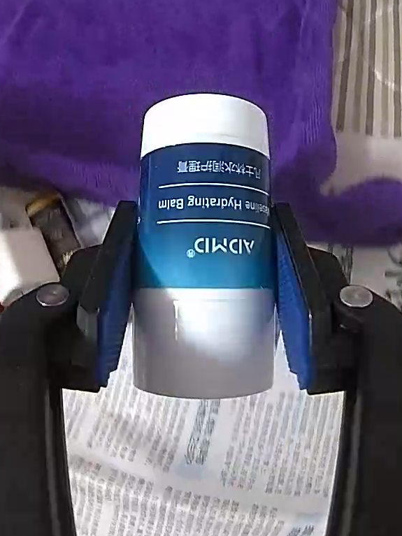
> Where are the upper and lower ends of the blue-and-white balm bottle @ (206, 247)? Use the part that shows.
(210, 94) and (201, 398)
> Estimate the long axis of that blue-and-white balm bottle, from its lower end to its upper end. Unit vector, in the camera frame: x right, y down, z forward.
[0.03, -0.99, 0.11]
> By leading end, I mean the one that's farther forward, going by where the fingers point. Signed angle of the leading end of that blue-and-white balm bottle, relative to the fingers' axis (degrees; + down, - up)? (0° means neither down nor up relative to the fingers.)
-47
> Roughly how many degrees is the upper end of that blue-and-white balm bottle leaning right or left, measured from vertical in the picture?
2° right
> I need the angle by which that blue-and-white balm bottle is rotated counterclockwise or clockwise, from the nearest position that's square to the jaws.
2° clockwise
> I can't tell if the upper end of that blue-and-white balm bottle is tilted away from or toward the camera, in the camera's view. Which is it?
away
